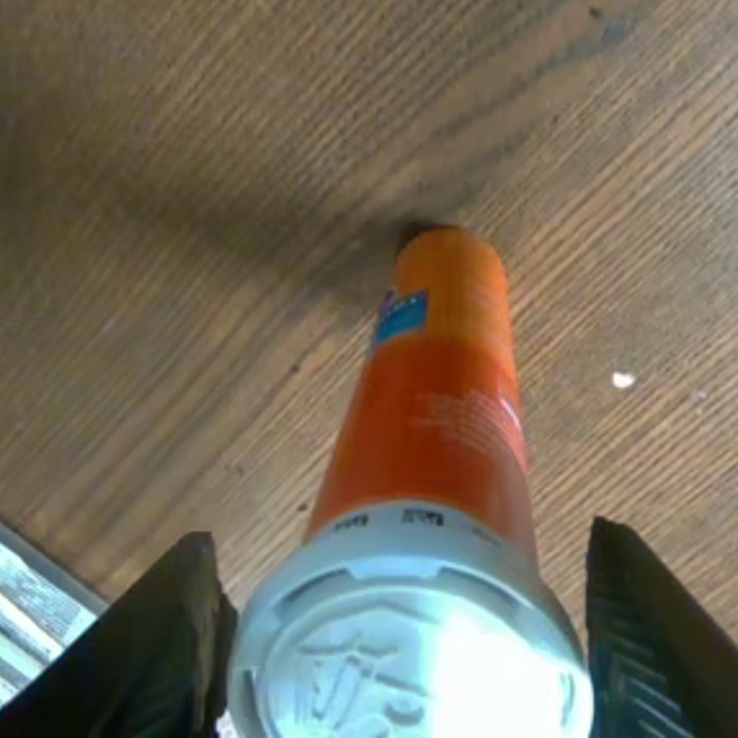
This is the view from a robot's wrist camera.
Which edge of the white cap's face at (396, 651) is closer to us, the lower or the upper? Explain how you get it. Normal (right, down, forward): (-0.15, 0.32, -0.94)
Result: the upper edge
